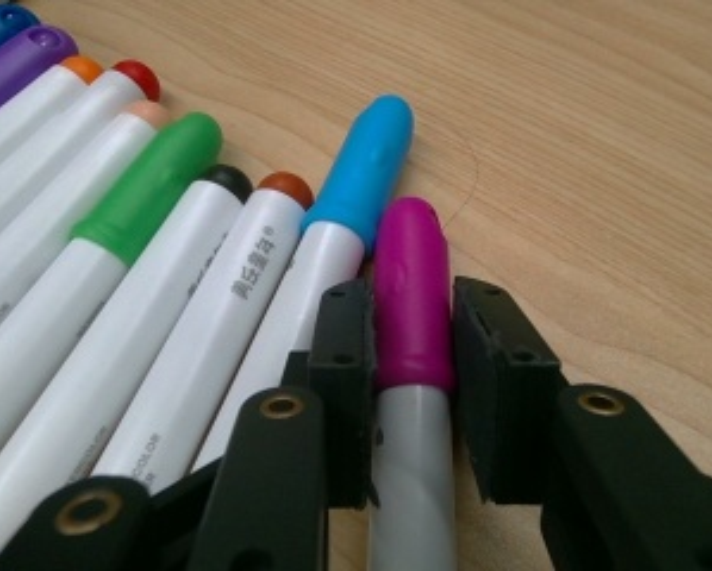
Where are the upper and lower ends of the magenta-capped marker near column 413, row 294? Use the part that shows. column 411, row 198 and column 415, row 391
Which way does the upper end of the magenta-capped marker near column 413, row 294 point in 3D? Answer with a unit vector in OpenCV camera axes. [0.05, -0.80, 0.60]
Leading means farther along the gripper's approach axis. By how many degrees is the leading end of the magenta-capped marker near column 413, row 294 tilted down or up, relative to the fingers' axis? Up by 35 deg
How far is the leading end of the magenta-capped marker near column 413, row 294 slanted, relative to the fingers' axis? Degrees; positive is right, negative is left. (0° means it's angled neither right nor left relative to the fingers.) 2
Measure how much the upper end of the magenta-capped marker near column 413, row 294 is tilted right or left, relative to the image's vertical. Left by 1 deg
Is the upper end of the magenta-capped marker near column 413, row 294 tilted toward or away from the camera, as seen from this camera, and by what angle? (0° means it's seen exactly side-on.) Away from the camera by 38 deg
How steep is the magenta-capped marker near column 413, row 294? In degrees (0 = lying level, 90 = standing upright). 6 deg
